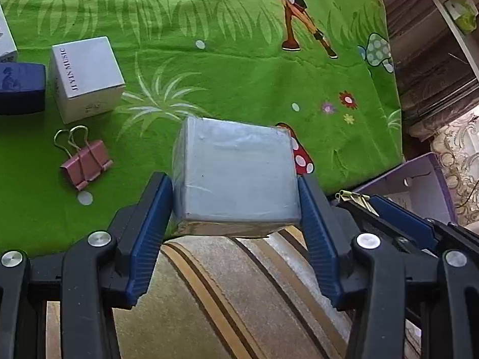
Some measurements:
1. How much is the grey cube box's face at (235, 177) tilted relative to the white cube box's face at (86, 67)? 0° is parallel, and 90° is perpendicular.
16°
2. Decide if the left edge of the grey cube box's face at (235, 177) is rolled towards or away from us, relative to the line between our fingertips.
towards
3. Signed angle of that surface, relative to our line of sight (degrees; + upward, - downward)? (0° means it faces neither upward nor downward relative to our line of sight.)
14
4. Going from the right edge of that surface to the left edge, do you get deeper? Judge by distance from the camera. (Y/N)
N
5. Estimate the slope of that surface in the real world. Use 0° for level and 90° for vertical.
15°
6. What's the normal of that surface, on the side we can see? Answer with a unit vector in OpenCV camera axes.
x=0.30, y=-0.22, z=-0.93
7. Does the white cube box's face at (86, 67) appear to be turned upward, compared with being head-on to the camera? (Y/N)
Y
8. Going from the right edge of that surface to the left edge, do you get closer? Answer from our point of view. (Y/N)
Y
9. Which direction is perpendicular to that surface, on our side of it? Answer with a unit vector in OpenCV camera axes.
x=0.54, y=-0.26, z=-0.80
